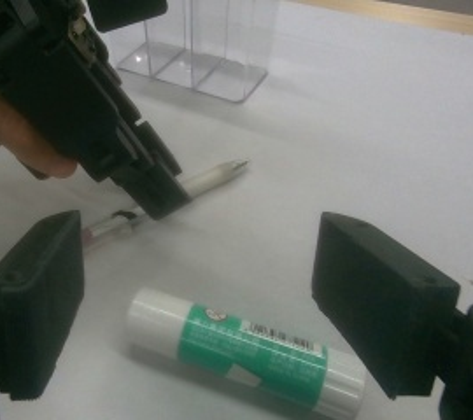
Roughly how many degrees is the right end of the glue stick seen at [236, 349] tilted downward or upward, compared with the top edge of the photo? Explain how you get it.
Ends: right [361, 396]; left [129, 308]
Result: downward by 21 degrees
